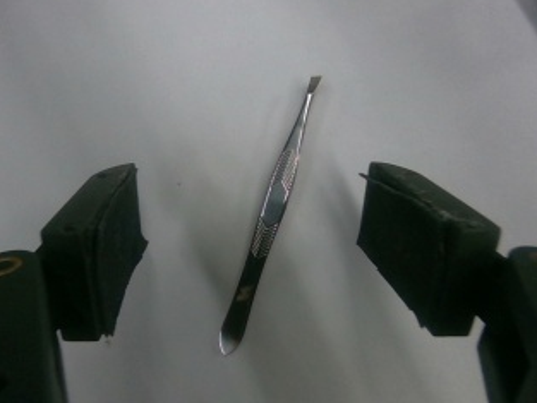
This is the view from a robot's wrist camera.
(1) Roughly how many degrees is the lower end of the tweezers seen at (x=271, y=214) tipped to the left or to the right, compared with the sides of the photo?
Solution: 18° to the left
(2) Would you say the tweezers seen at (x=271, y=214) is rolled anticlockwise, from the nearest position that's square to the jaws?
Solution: No
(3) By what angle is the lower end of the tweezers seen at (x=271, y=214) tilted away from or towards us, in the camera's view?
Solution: 6° towards us
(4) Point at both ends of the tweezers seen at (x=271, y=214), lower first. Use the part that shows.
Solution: (x=224, y=354) and (x=316, y=75)
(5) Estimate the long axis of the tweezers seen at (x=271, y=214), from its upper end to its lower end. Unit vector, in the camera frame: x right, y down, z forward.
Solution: [-0.31, 0.94, -0.12]
